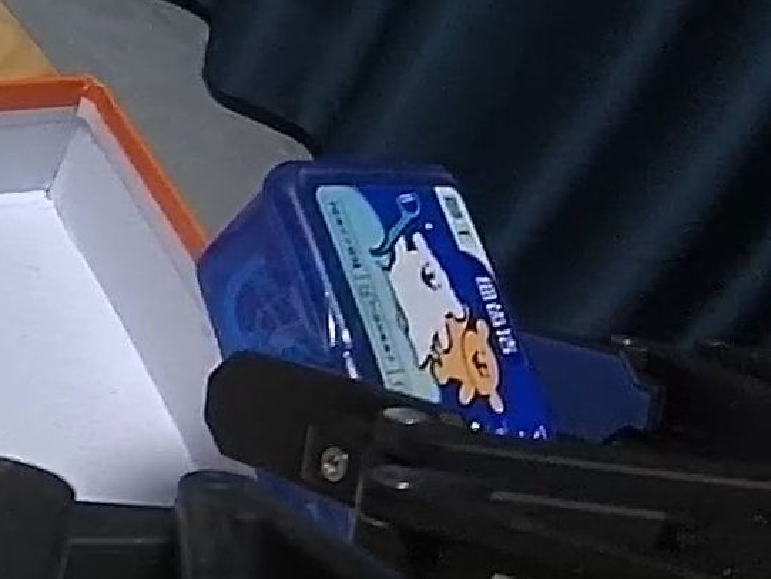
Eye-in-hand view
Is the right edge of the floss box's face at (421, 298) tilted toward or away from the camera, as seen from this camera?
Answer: Away
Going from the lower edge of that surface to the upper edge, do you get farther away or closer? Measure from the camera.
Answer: Farther away
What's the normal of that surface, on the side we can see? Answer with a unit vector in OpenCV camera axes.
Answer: [0.67, -0.46, -0.59]
